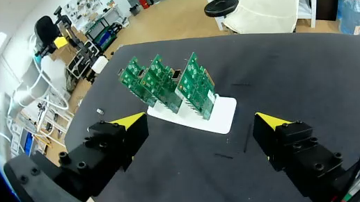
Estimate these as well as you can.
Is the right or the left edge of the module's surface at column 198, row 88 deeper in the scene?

The right edge.

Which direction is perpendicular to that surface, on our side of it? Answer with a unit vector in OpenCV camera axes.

[0.80, 0.12, -0.59]

